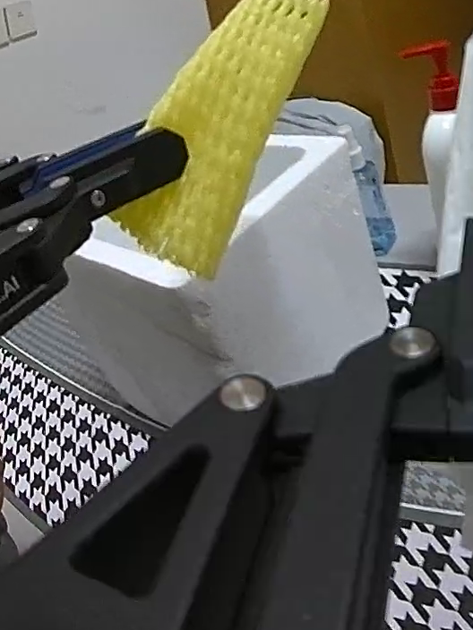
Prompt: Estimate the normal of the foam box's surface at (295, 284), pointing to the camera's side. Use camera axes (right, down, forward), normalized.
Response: x=0.73, y=0.17, z=-0.66

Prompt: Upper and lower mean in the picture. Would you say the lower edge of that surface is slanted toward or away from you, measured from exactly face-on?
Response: away from me

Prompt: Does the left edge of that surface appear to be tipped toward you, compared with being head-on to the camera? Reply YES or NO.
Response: YES

